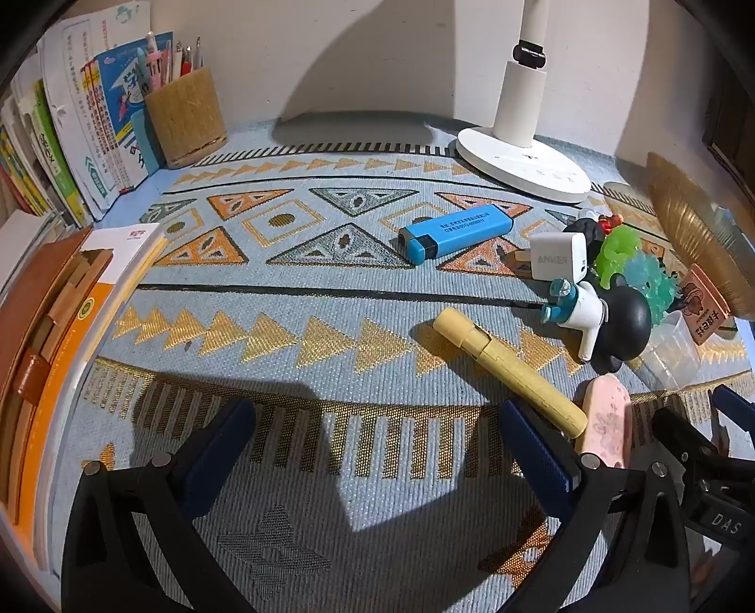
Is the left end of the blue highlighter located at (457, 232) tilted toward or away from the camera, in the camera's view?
toward the camera
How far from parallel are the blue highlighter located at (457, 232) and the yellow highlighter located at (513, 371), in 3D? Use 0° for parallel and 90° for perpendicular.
74°
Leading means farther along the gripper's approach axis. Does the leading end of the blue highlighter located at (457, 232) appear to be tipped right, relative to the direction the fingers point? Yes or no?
yes
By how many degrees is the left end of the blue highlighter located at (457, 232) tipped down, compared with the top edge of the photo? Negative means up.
18
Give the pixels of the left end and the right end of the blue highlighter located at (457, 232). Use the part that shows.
(403, 250) and (511, 215)
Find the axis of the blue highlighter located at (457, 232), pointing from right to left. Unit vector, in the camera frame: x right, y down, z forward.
x=-0.88, y=0.38, z=-0.29
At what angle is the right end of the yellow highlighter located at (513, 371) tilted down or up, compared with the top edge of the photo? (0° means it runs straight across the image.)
39° down
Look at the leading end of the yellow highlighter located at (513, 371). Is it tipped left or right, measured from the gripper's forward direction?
left
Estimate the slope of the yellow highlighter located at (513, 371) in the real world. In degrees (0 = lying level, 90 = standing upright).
1°
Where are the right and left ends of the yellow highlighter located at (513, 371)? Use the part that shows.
(584, 430) and (438, 314)
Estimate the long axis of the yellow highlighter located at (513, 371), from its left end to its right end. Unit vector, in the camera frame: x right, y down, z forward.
x=0.71, y=0.56, z=-0.43
